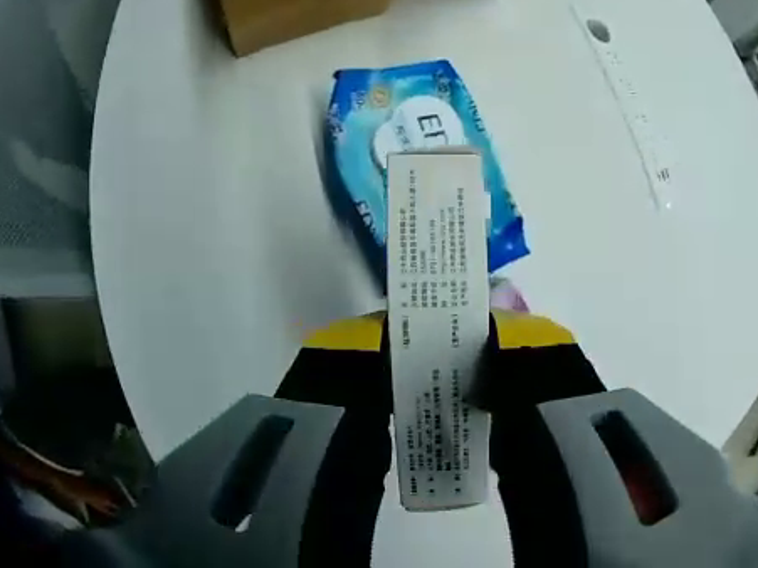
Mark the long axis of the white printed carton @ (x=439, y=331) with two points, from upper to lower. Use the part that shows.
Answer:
(x=435, y=145) and (x=443, y=510)
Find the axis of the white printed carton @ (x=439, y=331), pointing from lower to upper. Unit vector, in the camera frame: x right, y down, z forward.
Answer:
x=0.01, y=-1.00, z=-0.01
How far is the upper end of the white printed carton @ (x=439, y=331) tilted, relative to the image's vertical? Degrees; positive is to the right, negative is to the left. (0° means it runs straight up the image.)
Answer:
-1
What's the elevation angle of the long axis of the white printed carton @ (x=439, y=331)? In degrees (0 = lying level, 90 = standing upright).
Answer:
1°
